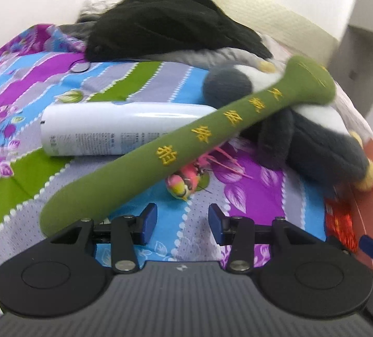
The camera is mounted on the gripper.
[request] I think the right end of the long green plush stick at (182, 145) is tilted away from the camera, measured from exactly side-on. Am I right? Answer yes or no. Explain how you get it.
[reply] Ends: right (328, 70); left (40, 227)
Axis, left to right (right, down, forward): x=0.82, y=-0.49, z=0.31
Result: yes
